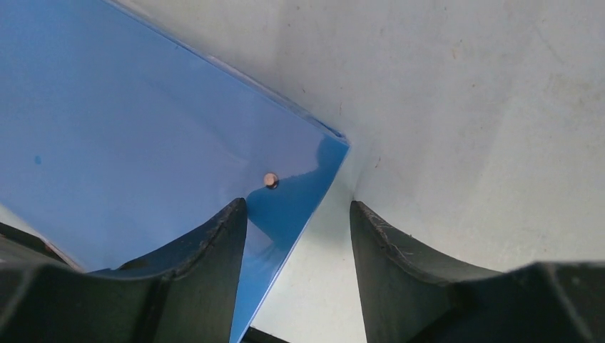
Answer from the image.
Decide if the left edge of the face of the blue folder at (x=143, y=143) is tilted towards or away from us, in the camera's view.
away
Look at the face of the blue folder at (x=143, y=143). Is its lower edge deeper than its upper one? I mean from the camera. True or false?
true
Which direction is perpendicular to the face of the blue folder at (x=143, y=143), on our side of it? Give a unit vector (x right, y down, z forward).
(-0.27, 0.21, -0.94)
